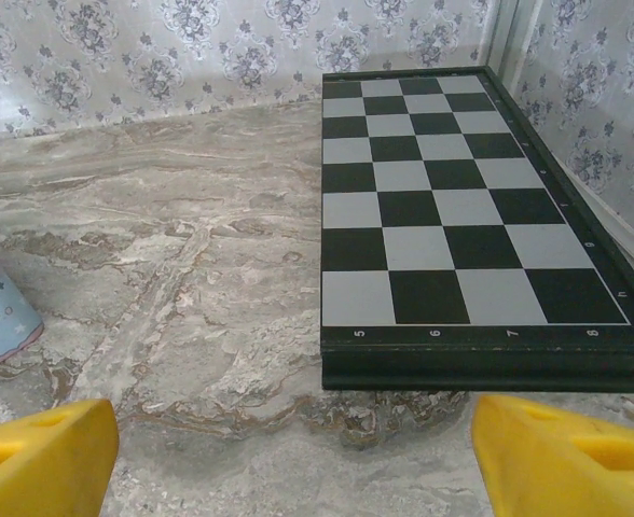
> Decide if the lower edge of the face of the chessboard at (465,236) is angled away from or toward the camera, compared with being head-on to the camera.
Toward
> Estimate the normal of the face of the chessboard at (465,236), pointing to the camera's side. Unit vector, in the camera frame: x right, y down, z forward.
x=-0.03, y=-0.70, z=-0.71
